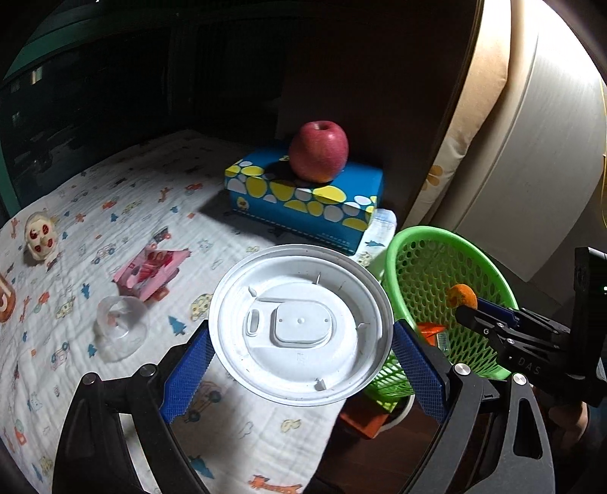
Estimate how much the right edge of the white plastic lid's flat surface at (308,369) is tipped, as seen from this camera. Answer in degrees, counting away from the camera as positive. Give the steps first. Normal (right, down, forward): (0.09, -0.64, -0.76)
Result: 6
